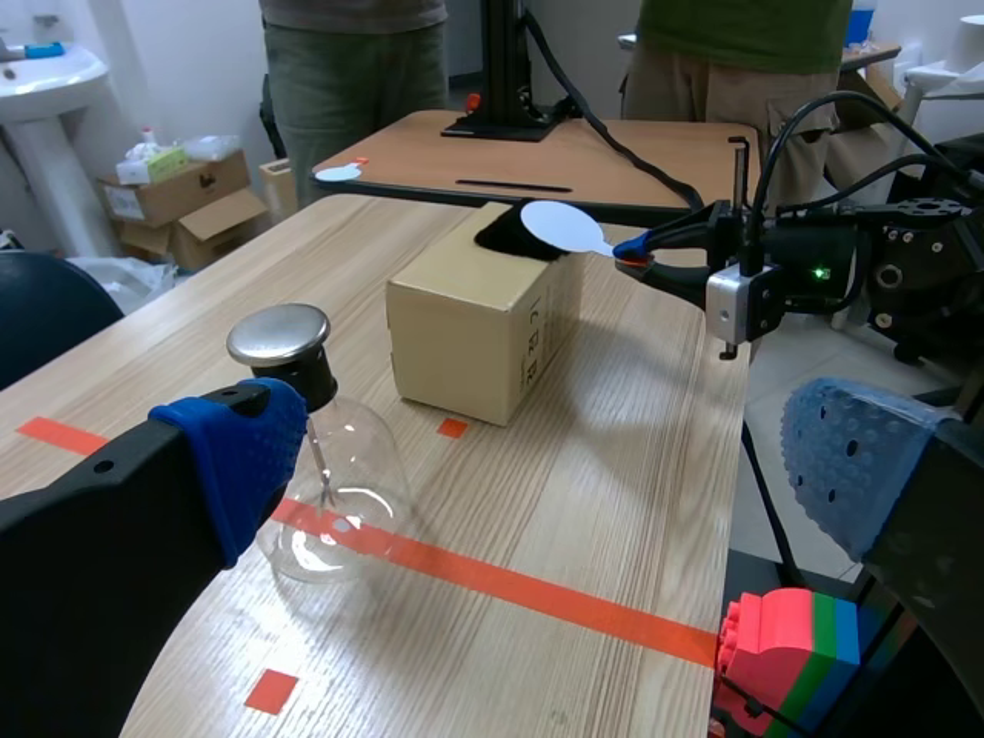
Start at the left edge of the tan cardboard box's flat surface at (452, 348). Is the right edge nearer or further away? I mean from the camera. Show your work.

Normal (right, down, forward): x=-0.41, y=0.52, z=-0.75
Result: nearer

